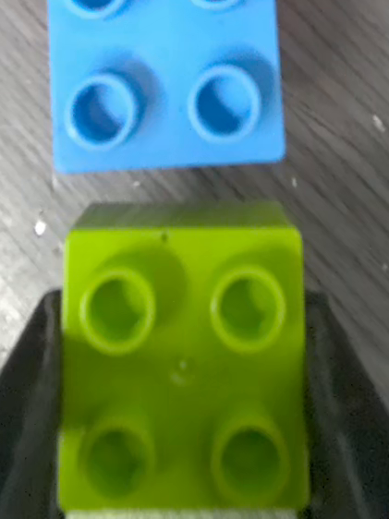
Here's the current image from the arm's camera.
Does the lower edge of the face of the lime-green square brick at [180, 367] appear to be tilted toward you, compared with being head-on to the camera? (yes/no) no
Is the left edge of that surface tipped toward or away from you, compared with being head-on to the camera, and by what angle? away by 6 degrees
